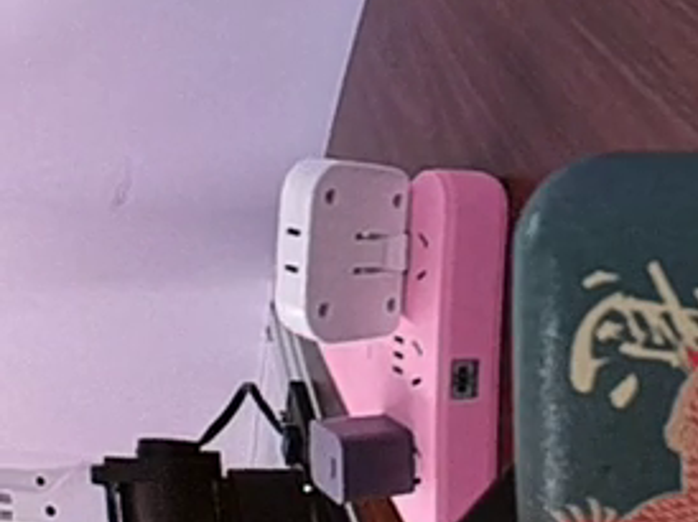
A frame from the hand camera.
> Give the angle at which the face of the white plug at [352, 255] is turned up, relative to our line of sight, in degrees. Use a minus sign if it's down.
-11
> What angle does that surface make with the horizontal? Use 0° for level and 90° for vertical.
62 degrees
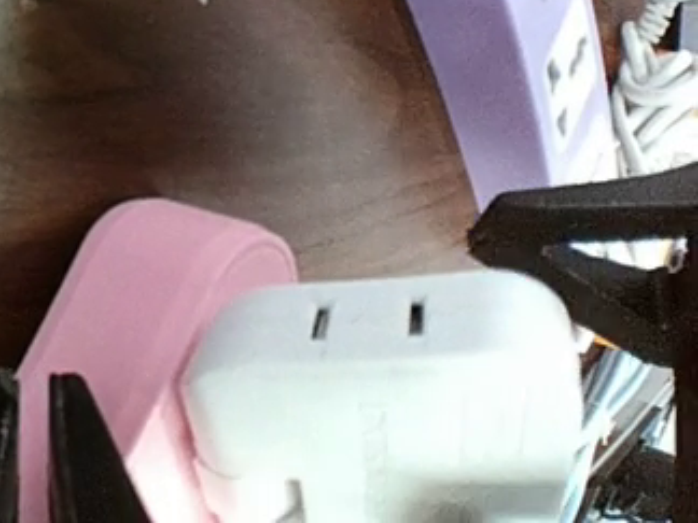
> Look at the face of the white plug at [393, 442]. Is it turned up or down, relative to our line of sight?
down
